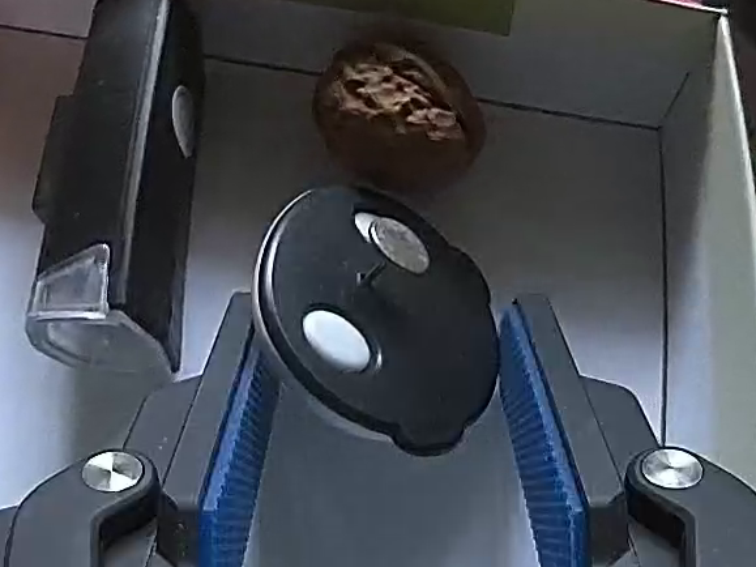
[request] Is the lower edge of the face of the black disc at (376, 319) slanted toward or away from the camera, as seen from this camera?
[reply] toward
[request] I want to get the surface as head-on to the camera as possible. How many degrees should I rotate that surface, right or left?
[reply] turn it 28 degrees left
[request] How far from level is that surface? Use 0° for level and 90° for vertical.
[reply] 23 degrees
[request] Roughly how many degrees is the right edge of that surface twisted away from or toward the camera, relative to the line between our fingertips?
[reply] 25 degrees away
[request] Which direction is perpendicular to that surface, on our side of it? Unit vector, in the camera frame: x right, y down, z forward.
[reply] x=0.42, y=-0.48, z=-0.77
